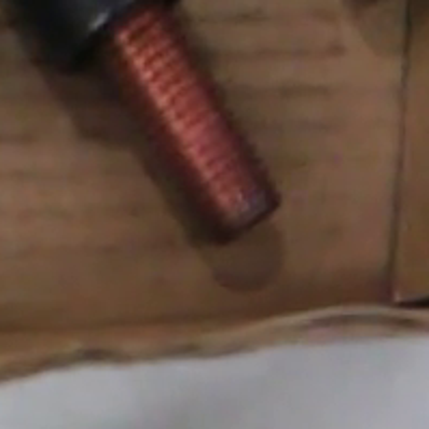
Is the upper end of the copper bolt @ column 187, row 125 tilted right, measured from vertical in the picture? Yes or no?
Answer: No.
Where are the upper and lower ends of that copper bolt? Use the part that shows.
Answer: column 121, row 18 and column 251, row 227
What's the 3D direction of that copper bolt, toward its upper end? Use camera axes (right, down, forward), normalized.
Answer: [-0.54, -0.83, -0.17]
